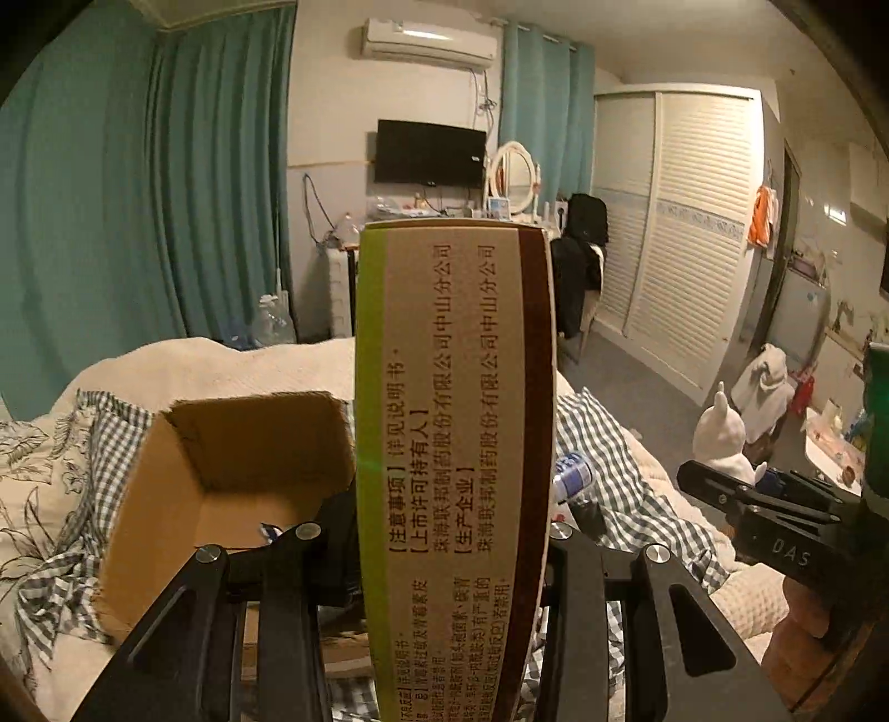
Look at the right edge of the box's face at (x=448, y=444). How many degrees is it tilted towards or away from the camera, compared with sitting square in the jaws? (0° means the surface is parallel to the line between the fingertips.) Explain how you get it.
Normal (right, down, forward): (-0.02, -0.08, -1.00)
Line between the fingertips: (1.00, 0.01, 0.05)
Result: towards the camera by 4 deg
